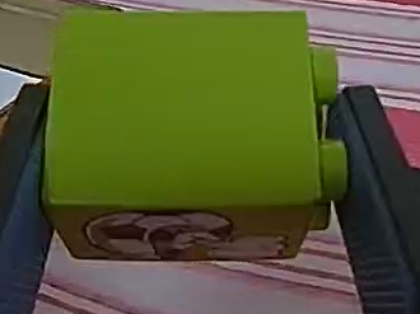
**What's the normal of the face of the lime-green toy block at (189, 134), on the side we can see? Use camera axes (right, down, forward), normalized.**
[0.00, -0.31, -0.95]

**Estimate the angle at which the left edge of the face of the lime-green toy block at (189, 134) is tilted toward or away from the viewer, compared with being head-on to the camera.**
away by 2 degrees

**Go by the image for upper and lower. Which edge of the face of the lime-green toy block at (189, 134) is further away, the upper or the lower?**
upper

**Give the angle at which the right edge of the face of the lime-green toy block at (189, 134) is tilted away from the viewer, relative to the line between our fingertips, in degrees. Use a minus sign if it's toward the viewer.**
-1

